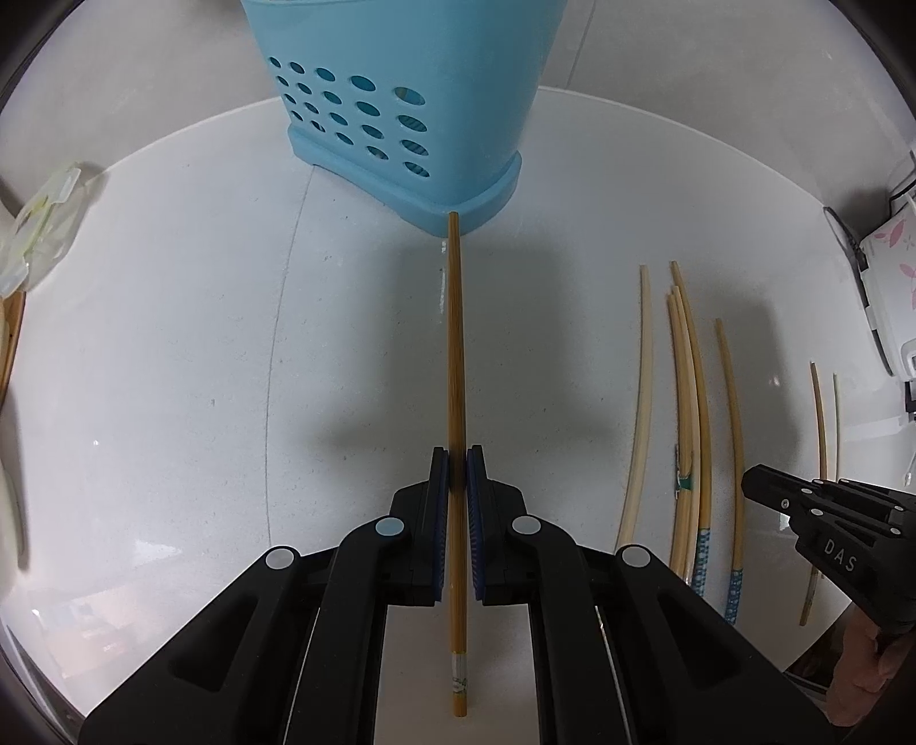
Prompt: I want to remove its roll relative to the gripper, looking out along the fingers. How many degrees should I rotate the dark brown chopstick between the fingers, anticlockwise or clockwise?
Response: Turn it clockwise by 1°.

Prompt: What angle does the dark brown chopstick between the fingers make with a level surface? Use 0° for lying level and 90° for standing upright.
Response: 1°.

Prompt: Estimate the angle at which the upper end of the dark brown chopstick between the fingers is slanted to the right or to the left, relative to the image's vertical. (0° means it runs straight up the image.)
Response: Left by 1°.

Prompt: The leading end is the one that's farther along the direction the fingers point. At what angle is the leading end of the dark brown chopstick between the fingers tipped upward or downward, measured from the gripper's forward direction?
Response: Up by 63°.

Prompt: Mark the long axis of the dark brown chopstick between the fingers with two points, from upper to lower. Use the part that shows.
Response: x=453, y=211 and x=459, y=717

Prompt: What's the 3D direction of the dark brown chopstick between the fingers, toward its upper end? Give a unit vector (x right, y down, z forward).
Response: [-0.01, -0.98, 0.22]

